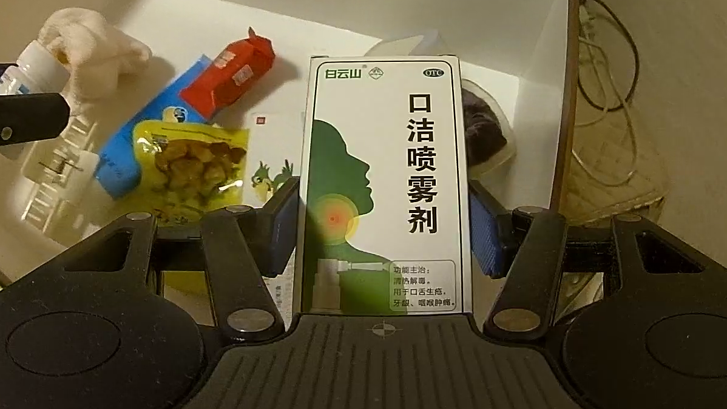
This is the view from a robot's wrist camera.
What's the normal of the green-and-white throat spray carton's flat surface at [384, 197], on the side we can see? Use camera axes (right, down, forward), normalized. [-0.09, -0.24, -0.97]
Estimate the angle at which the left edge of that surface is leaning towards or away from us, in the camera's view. Away from us by 3 degrees
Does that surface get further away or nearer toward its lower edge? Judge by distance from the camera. Nearer
